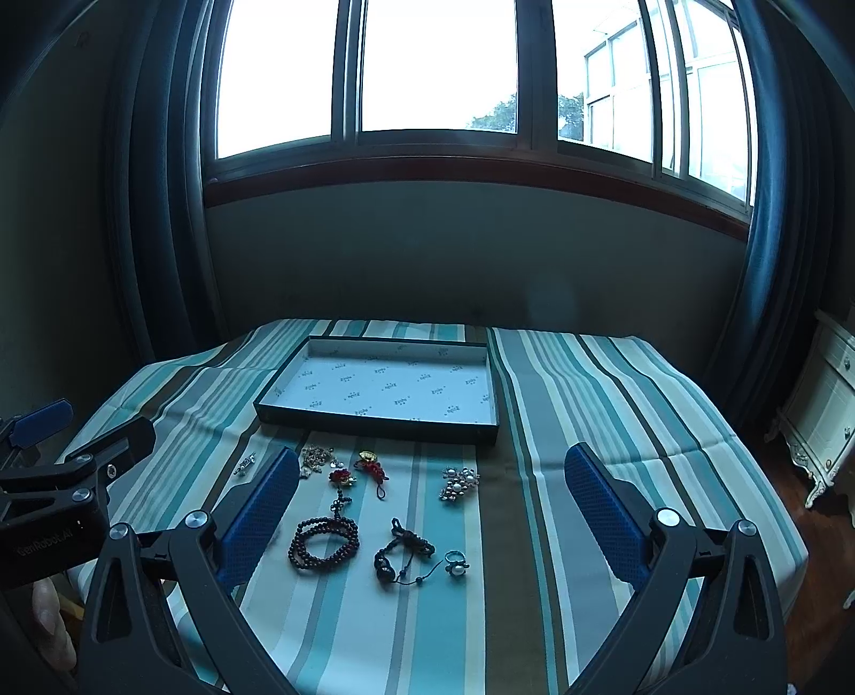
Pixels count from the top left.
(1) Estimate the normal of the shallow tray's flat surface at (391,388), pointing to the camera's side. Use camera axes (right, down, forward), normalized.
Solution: [0.01, -0.87, -0.49]
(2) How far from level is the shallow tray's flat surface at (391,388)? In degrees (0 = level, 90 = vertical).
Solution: 0°.
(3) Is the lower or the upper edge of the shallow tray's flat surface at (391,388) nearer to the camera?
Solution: The lower edge.
